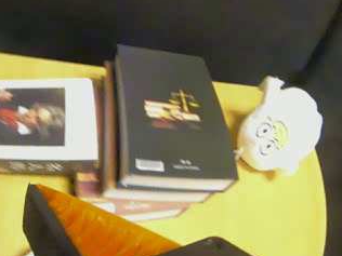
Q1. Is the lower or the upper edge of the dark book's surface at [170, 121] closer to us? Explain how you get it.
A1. Normal (right, down, forward): [0.37, -0.63, -0.68]
Result: the lower edge

